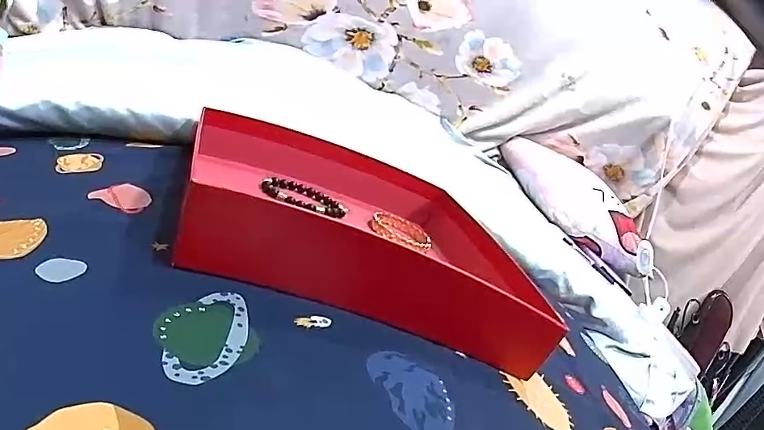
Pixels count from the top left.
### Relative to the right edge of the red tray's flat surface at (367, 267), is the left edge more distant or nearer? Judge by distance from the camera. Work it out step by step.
Normal (right, down, forward): (0.23, 0.40, -0.89)
Result: Nearer

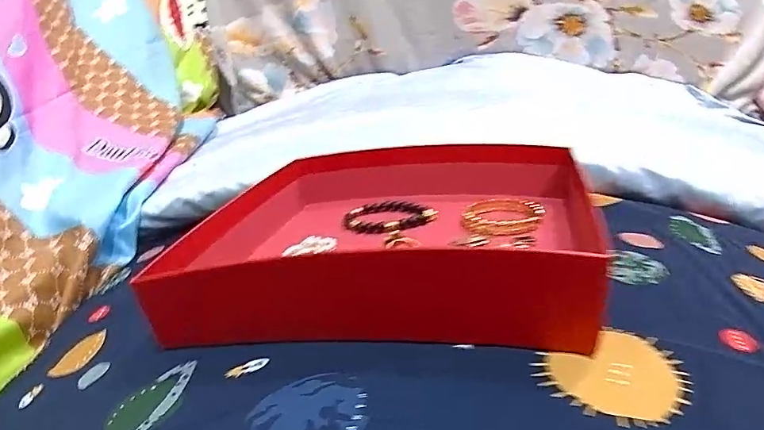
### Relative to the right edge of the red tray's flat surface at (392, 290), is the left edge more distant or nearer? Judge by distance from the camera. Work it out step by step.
Normal (right, down, forward): (-0.24, 0.37, -0.90)
Result: More distant

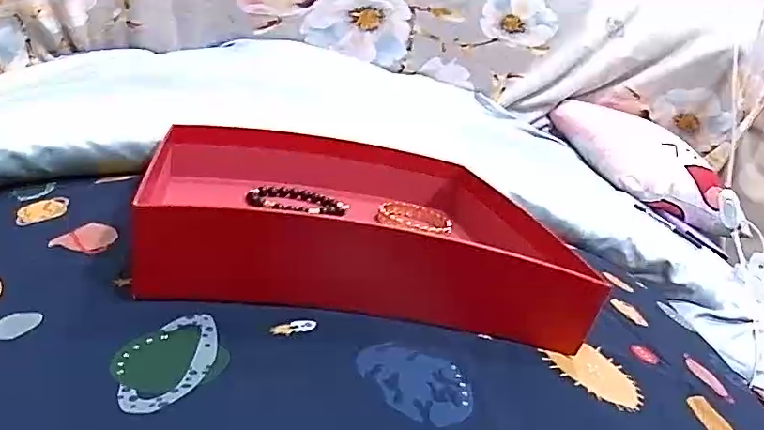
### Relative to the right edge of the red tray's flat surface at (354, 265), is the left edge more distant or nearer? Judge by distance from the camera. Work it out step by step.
Normal (right, down, forward): (0.22, 0.35, -0.91)
Result: Nearer

